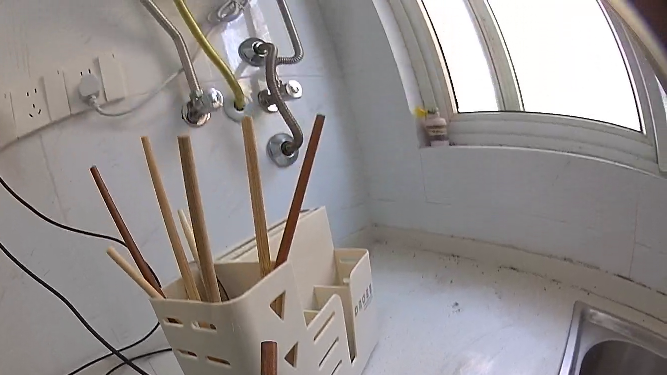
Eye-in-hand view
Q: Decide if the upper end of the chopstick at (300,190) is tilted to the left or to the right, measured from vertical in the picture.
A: Right.
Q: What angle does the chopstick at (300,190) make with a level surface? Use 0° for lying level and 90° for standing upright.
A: 61°.
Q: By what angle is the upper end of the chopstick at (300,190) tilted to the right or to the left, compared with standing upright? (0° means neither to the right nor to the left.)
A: Right by 28°.
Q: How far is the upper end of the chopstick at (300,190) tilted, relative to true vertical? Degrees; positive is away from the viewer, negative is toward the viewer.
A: 4
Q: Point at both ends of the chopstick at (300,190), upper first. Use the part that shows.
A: (321,114) and (279,267)
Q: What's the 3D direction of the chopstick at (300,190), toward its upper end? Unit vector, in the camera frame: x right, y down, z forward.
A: [0.29, -0.96, 0.02]
